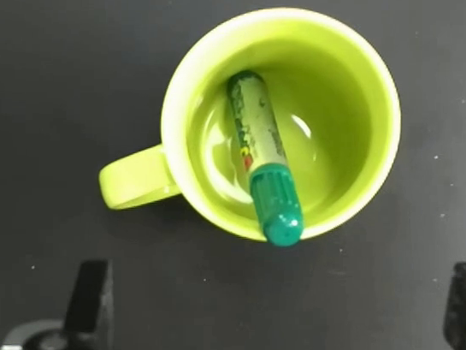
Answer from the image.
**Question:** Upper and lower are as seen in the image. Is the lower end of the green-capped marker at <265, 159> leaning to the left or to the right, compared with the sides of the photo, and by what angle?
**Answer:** 14 deg right.

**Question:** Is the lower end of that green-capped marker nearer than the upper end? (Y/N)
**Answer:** Y

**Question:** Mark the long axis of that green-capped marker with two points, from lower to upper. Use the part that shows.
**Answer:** <286, 246> and <243, 71>

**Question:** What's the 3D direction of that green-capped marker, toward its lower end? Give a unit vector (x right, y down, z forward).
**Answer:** x=0.10, y=0.58, z=-0.81

